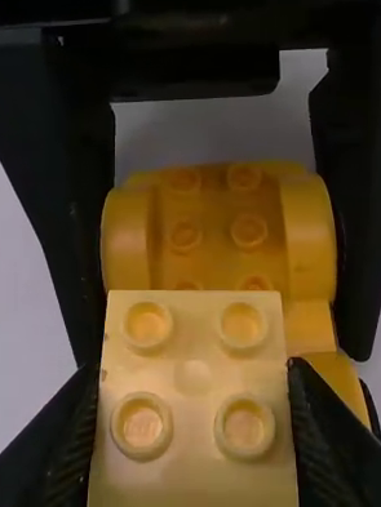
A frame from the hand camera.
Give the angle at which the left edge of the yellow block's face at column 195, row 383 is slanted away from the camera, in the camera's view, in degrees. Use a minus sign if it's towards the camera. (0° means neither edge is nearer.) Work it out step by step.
Normal (right, down, forward): x=-0.01, y=-0.46, z=-0.89
Result: 0
